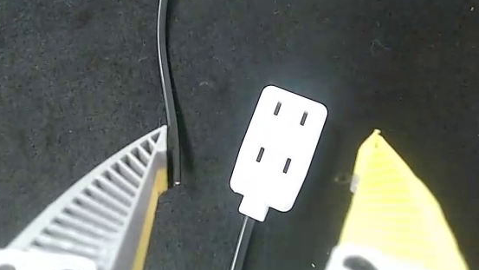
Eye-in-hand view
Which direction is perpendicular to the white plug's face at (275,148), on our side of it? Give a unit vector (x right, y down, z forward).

x=0.01, y=-0.12, z=-0.99

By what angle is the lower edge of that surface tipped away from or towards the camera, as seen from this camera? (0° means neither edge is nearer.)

towards the camera by 5 degrees

